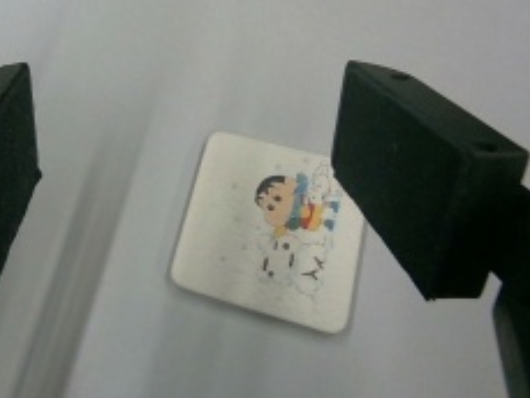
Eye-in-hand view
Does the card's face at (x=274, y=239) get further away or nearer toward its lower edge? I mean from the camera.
nearer
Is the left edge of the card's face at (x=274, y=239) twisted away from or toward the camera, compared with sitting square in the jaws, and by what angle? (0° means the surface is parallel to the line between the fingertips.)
away from the camera by 6 degrees
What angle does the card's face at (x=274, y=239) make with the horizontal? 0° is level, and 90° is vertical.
1 degree
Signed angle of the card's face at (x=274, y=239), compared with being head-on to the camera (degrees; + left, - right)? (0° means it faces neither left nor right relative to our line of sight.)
-7
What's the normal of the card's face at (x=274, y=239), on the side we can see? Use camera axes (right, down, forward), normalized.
x=0.10, y=-0.25, z=-0.96
